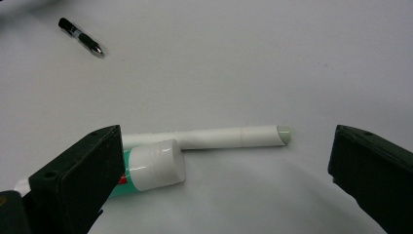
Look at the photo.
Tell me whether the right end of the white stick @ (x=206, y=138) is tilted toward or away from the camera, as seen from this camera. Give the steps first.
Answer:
Ends: right (x=291, y=137); left (x=122, y=139)
Axis, left to right (right, down, forward): [0.98, -0.03, -0.17]
Result: toward
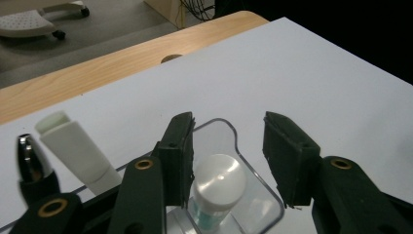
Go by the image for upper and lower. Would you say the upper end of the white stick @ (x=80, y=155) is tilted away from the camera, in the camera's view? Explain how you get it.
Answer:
Ends: upper (x=48, y=115); lower (x=109, y=191)
Axis, lower to upper (right, down, forward): [-0.24, -0.80, -0.56]
Result: no
